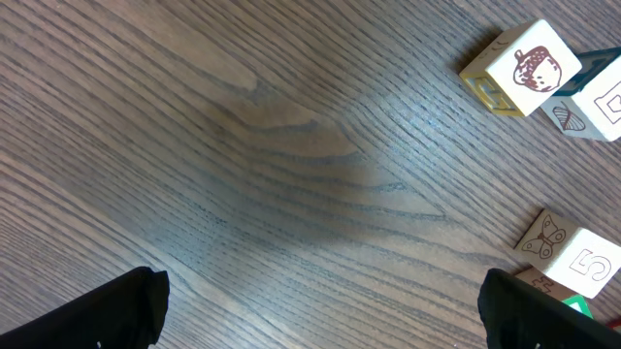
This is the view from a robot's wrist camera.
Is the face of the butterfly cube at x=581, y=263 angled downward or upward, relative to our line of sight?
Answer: Down
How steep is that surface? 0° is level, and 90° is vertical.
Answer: 4 degrees
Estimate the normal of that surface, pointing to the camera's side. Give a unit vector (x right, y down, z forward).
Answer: [-0.09, 0.18, -0.98]
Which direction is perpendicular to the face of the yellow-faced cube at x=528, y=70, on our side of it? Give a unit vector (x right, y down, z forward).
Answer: [-0.08, 0.21, -0.97]
